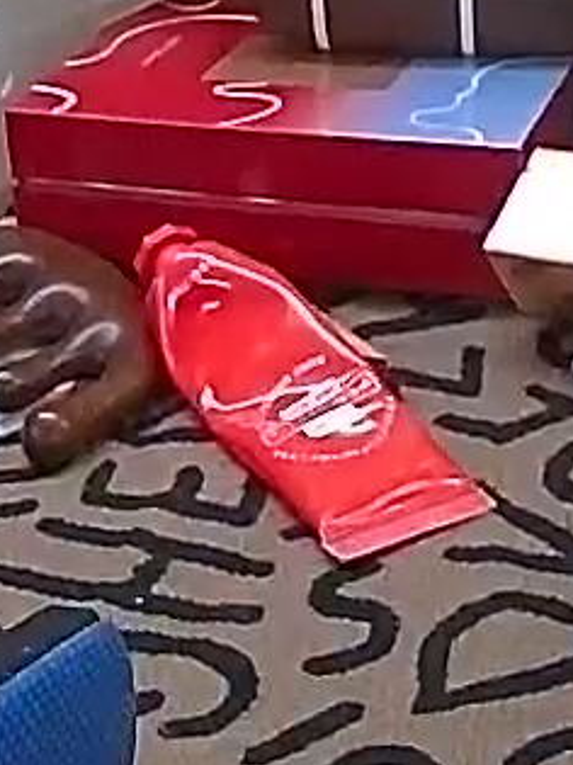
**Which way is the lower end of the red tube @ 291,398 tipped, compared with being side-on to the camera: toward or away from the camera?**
toward the camera

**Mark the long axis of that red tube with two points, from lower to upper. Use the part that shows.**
438,556 and 148,236

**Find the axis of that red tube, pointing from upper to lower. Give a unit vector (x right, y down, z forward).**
[0.52, 0.56, -0.64]

